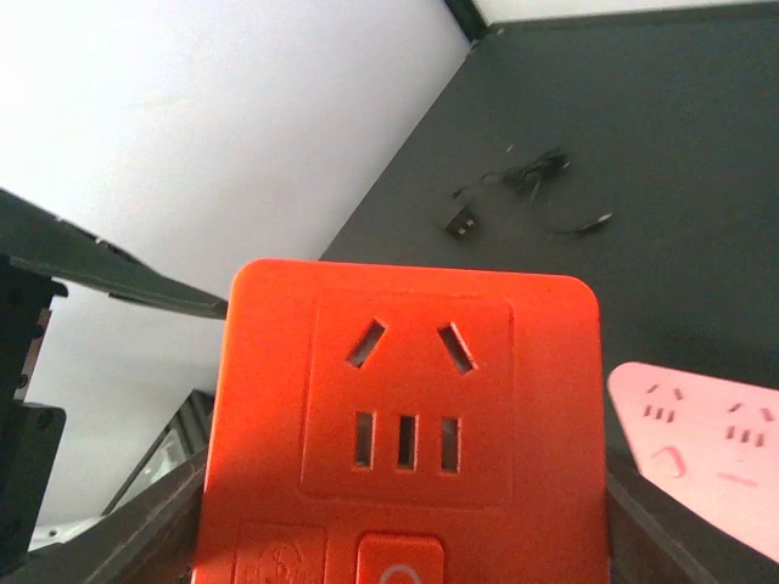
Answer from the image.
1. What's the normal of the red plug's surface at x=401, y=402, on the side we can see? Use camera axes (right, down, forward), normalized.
[-0.02, -0.23, -0.97]
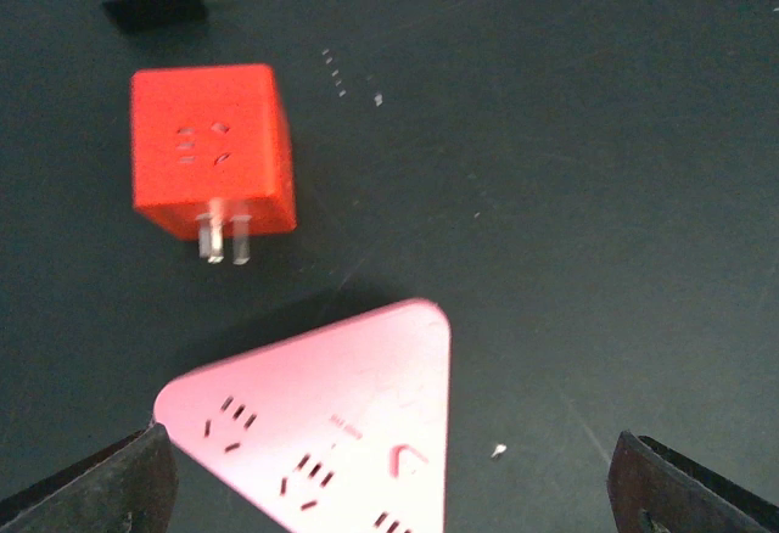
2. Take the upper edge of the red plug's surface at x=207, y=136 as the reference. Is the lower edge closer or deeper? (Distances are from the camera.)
Closer.
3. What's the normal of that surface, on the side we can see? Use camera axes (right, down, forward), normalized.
[0.08, -0.19, -0.98]
